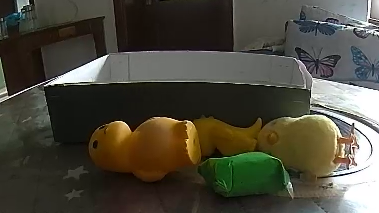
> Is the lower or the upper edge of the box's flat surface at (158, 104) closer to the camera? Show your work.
Normal (right, down, forward): (-0.18, 0.34, -0.92)
Result: upper
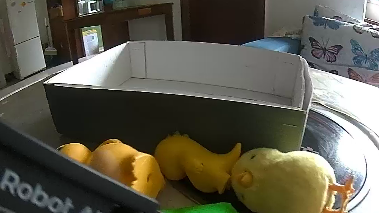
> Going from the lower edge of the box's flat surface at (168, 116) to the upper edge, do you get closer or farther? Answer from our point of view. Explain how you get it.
Normal (right, down, forward): (-0.35, 0.46, -0.82)
Result: closer
